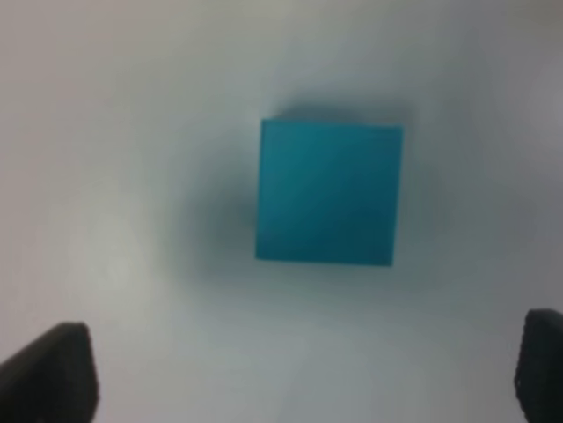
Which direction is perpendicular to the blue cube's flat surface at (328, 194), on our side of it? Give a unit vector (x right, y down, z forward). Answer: x=0.02, y=0.11, z=-0.99
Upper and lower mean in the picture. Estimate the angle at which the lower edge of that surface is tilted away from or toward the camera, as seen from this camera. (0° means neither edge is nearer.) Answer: 4° away from the camera
